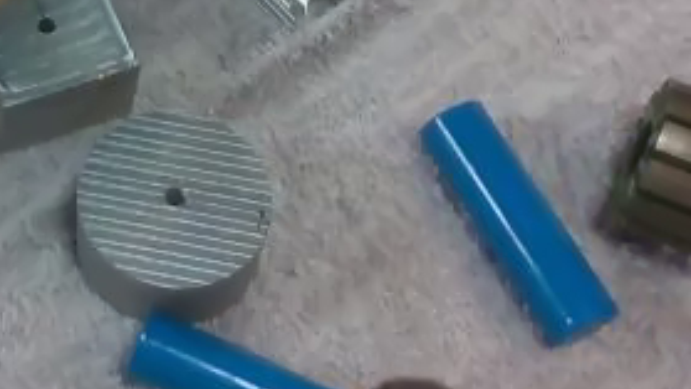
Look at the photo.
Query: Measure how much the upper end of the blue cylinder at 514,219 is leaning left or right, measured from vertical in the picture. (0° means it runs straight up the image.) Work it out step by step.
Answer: Ends: upper 446,110; lower 586,334
Result: left by 32°
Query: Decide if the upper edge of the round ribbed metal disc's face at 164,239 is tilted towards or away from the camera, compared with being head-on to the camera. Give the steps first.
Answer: Normal (right, down, forward): (0.16, -0.39, -0.91)
Result: away from the camera
